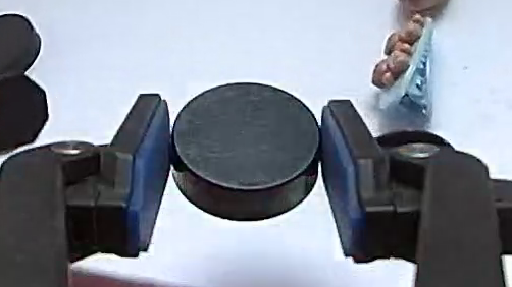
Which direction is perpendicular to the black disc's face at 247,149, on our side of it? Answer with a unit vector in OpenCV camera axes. x=-0.05, y=-0.65, z=-0.76
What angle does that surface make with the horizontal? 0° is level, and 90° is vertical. 13 deg.
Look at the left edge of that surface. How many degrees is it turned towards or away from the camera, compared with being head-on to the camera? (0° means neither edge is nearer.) Away from the camera by 4 deg.
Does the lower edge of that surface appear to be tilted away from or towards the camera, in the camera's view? Towards the camera.
